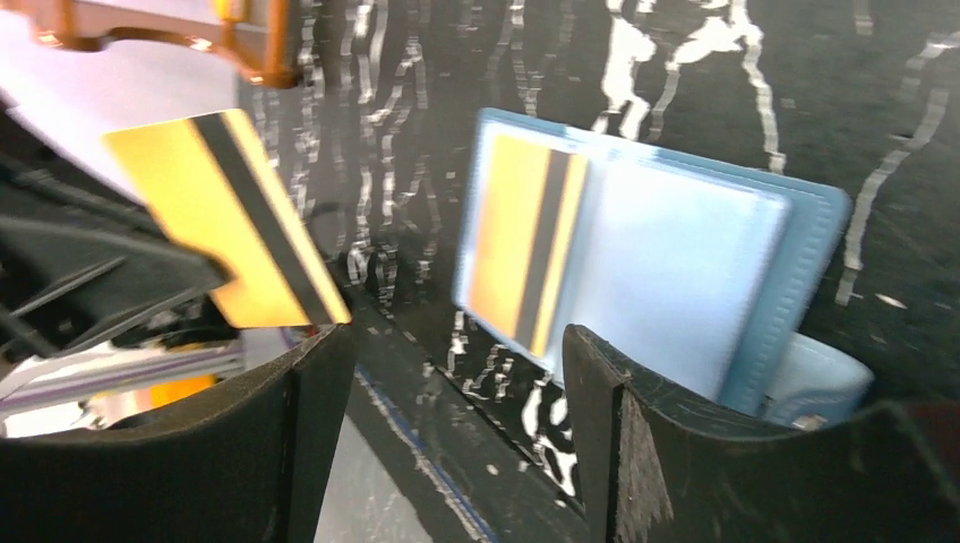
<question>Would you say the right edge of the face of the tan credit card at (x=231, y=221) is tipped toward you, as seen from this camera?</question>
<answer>Yes.</answer>
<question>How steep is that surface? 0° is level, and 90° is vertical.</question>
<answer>48°.</answer>
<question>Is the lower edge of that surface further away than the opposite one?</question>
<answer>Yes.</answer>
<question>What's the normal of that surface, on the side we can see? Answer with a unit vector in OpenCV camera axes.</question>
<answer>[-0.17, 0.61, -0.77]</answer>
